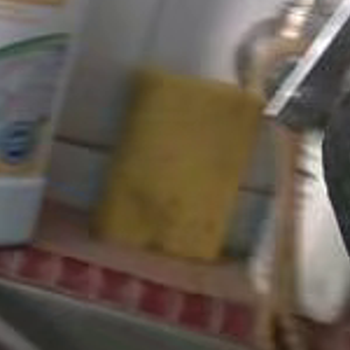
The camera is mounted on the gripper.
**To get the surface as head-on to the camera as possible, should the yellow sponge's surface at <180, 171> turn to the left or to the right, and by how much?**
Turn it left by 7°

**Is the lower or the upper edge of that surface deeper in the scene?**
Lower

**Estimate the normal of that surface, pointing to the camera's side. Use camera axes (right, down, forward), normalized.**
[0.11, 0.30, -0.95]

